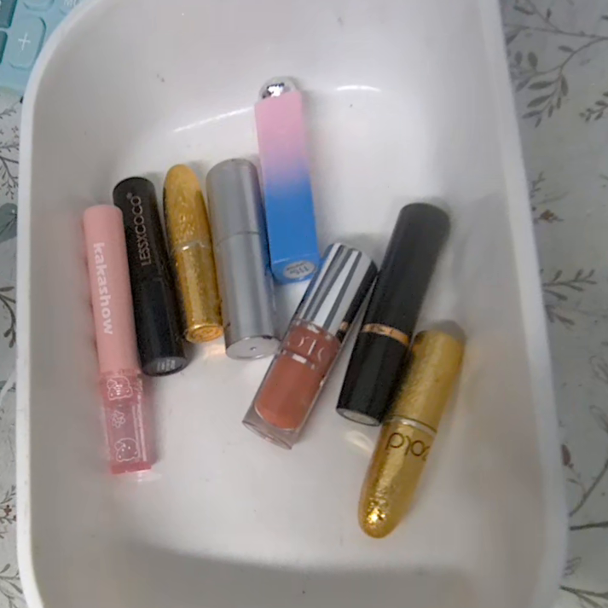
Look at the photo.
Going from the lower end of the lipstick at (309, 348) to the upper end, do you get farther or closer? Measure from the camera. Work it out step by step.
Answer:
Ends: upper (354, 249); lower (267, 439)
Axis, lower to upper (right, down, forward): x=0.43, y=-0.88, z=0.21
Result: Farther.
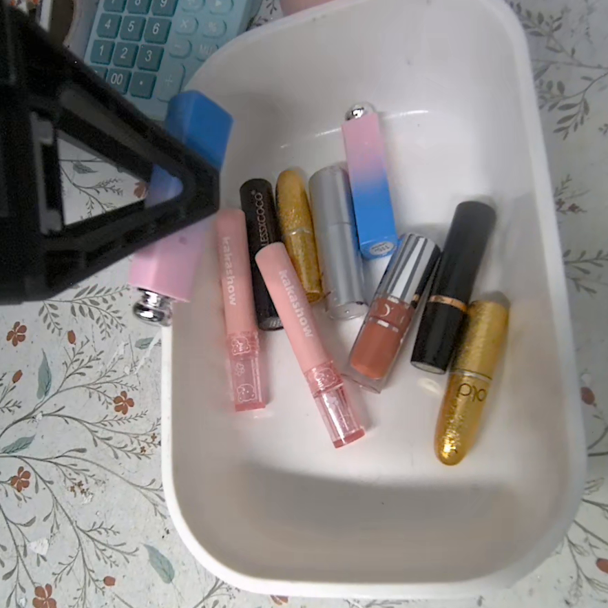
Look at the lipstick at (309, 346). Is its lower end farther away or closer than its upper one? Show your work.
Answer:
Ends: lower (348, 443); upper (268, 245)
Axis, upper to lower (right, down, forward): x=0.40, y=0.89, z=-0.23
Result: Closer.
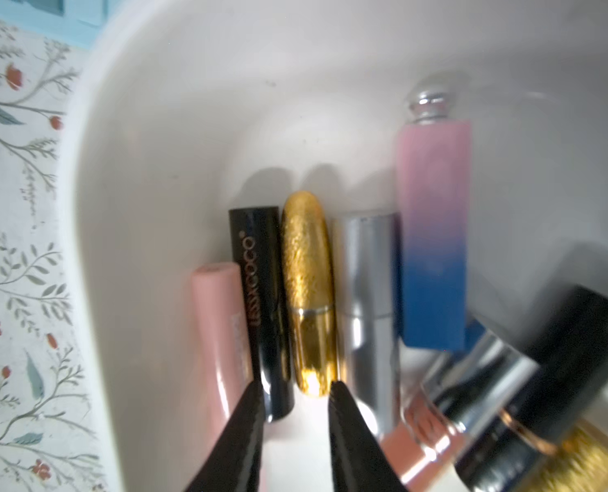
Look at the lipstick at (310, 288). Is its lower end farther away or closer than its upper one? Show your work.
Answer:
Ends: lower (321, 395); upper (300, 191)
Axis, upper to lower (right, down, forward): x=0.11, y=0.99, z=0.11
Result: Farther away.
